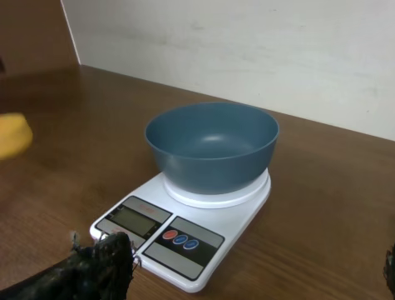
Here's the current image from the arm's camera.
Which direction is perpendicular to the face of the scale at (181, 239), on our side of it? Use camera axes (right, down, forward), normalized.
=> x=-0.11, y=-0.82, z=-0.57
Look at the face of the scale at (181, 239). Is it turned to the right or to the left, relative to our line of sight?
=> To the left.
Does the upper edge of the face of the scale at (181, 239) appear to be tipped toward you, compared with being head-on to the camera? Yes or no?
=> No.
